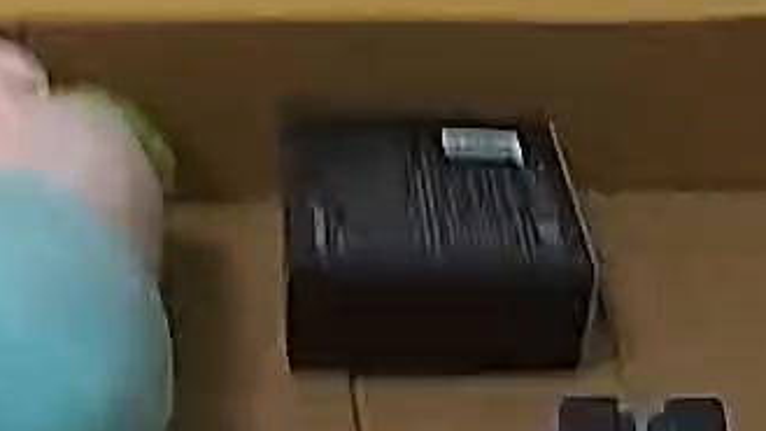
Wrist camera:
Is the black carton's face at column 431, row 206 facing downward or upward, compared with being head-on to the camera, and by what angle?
Up by 56°.
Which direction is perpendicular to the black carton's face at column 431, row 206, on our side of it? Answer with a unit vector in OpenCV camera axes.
[0.06, -0.82, -0.57]
